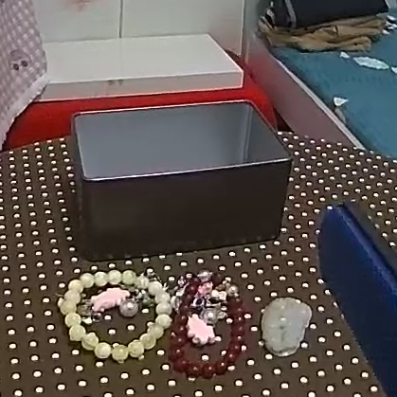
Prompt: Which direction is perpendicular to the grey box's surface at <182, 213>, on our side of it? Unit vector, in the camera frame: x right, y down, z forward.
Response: (0.25, 0.57, -0.78)

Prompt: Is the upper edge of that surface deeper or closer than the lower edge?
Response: Closer.

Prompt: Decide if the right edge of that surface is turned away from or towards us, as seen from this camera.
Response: Away.

